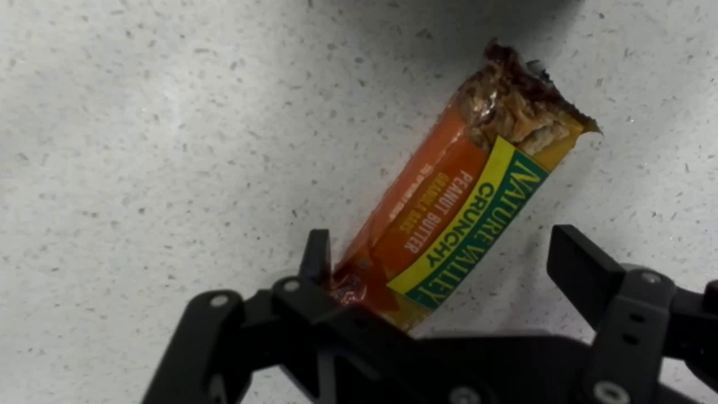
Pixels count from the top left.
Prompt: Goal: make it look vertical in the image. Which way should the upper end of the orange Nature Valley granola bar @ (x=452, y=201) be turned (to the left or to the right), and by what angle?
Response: Turn it 36° left.

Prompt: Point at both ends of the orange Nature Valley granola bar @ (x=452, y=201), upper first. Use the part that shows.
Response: (x=547, y=69) and (x=366, y=321)

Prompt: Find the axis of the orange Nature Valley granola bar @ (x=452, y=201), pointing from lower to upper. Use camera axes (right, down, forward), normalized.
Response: [0.54, -0.81, -0.23]

